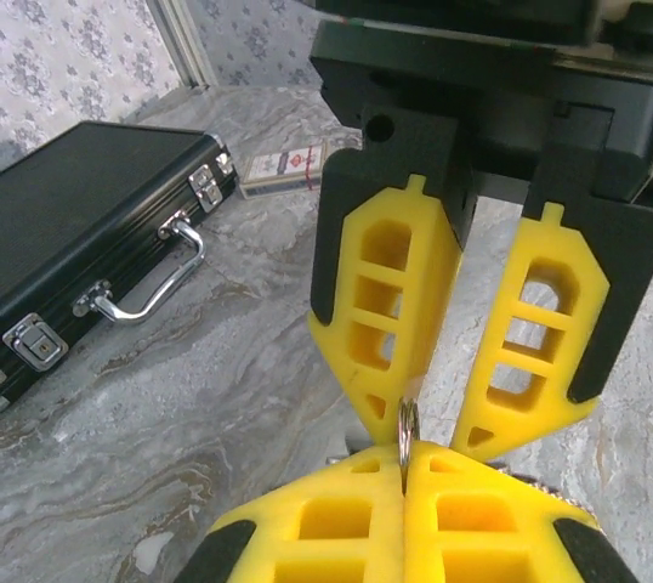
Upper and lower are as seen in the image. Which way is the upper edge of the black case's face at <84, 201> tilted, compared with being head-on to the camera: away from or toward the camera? away
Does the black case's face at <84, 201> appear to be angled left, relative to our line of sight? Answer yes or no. yes
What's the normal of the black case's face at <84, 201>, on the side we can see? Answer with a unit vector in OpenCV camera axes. [-0.22, -0.69, -0.69]
